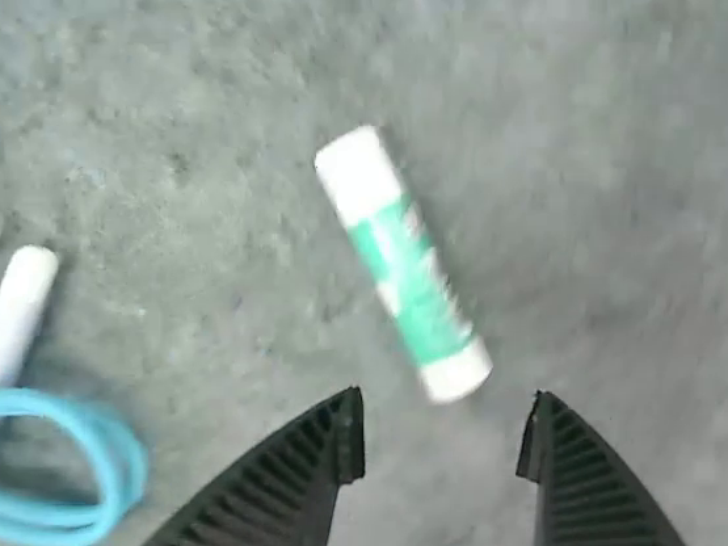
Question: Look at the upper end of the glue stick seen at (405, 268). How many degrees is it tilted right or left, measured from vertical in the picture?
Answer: 25° left

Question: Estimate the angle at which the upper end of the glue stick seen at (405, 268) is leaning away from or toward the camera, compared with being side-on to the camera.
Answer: 4° toward the camera

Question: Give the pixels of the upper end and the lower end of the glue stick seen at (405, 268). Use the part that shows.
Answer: (344, 134) and (464, 396)

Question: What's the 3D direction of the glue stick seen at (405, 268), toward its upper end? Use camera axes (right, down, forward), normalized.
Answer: [-0.42, -0.90, -0.04]

